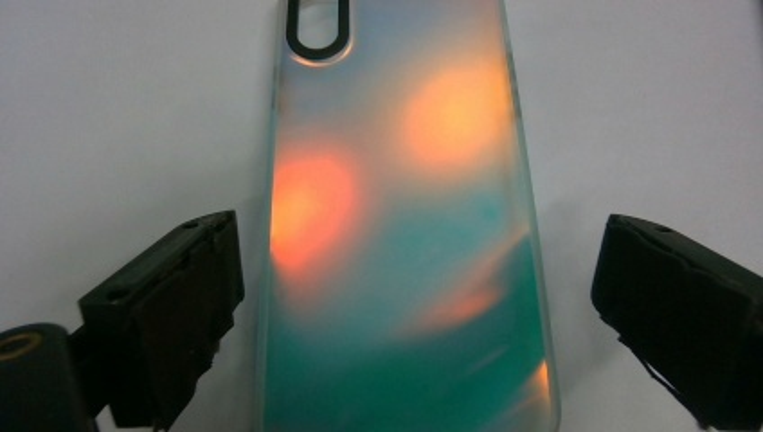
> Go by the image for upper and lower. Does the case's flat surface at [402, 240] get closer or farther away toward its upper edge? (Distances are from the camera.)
Farther away
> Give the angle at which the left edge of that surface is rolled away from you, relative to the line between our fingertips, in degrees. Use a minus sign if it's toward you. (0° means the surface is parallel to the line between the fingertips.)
-1
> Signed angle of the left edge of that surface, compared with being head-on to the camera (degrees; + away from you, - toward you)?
-4
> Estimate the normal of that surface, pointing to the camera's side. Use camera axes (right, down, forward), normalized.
x=0.02, y=-0.26, z=-0.97
